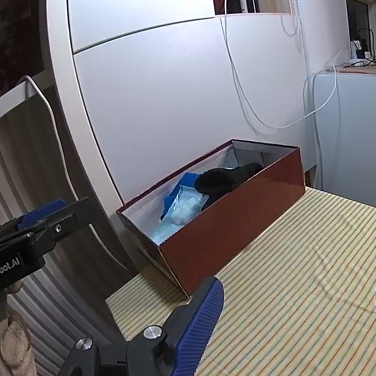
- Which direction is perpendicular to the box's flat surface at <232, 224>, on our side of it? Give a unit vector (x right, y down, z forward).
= x=0.52, y=0.19, z=-0.83
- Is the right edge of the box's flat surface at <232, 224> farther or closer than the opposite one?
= farther
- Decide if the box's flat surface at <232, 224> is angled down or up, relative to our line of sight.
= down
